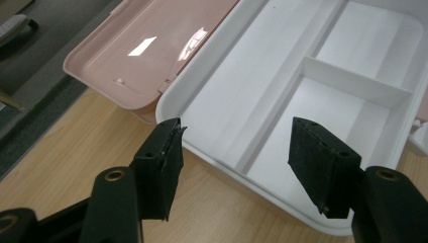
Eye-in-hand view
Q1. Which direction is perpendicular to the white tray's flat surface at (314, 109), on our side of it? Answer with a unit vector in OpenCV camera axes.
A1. (-0.16, -0.41, -0.90)

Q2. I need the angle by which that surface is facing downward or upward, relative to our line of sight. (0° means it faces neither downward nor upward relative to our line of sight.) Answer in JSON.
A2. {"direction": "up", "degrees": 28}

